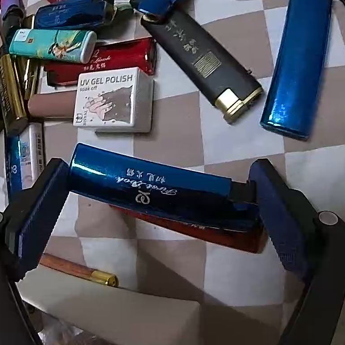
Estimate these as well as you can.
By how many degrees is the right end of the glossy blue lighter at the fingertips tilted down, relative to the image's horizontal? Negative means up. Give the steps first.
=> Ends: right [261, 210]; left [69, 164]
Result: 14
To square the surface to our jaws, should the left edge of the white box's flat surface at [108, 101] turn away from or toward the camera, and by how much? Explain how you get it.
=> Normal (right, down, forward): (-0.34, 0.03, -0.94)
Line between the fingertips: (1.00, 0.00, 0.05)
Result: Turn it 23 degrees toward the camera.
